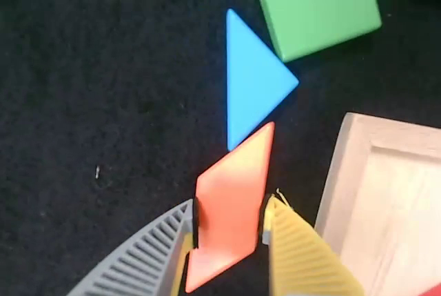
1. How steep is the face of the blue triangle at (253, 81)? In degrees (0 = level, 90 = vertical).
2 degrees
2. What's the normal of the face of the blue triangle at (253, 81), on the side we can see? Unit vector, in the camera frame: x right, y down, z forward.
[0.02, 0.21, -0.98]
